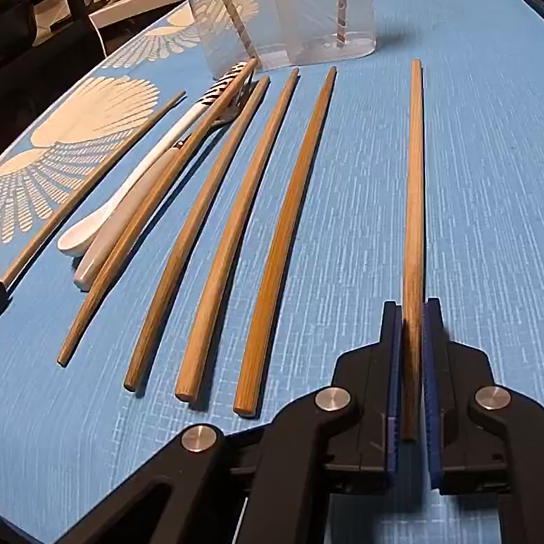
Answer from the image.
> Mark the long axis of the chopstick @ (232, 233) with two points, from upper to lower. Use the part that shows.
(297, 70) and (184, 401)
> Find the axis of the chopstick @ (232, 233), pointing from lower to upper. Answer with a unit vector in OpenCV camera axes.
[0.17, -0.74, 0.65]
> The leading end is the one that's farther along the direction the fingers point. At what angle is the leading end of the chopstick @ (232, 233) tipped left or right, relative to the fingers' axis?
4 deg left.
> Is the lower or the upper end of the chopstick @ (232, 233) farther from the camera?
The upper end.
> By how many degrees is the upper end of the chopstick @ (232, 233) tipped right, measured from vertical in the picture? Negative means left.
19
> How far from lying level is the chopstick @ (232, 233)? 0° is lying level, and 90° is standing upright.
1 deg.
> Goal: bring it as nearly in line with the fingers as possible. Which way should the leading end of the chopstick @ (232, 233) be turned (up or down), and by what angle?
Turn it 25 deg down.
